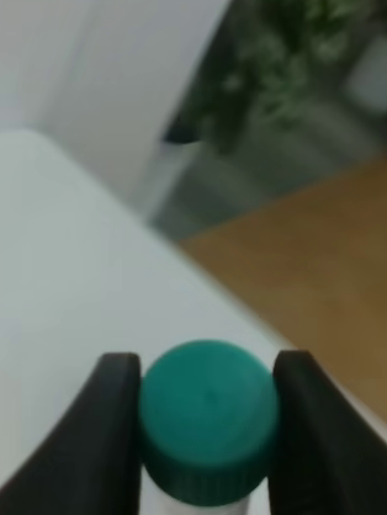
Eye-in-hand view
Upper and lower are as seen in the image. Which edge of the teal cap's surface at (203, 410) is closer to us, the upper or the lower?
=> the lower edge
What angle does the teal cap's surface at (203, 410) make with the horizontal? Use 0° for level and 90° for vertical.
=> 28 deg
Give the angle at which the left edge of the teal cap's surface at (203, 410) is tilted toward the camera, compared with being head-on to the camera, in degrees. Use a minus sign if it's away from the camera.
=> 4
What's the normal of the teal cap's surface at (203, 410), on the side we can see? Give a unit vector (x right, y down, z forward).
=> (0.04, -0.65, -0.76)
